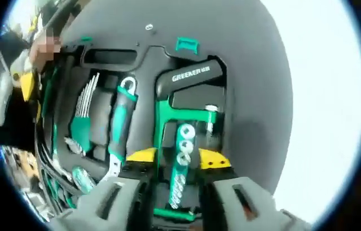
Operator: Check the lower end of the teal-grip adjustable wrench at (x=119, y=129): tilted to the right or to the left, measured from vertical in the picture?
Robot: to the left
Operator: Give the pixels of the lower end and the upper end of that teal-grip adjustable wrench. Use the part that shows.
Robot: (x=115, y=183) and (x=131, y=76)
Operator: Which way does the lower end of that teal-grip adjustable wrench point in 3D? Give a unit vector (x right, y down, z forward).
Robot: x=-0.16, y=0.99, z=-0.05
